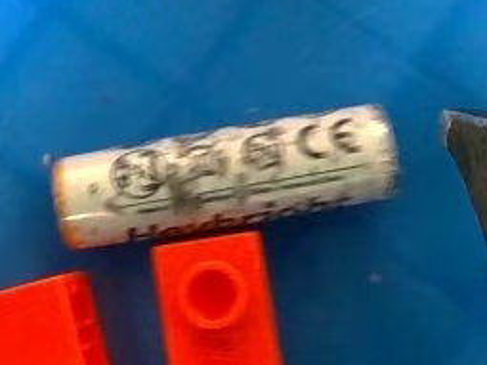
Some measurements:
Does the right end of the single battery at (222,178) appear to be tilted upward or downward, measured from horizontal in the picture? up
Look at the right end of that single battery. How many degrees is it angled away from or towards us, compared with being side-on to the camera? 3° away
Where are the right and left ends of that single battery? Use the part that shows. (397,148) and (55,207)
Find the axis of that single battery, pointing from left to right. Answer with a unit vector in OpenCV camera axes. [0.98, -0.17, 0.07]
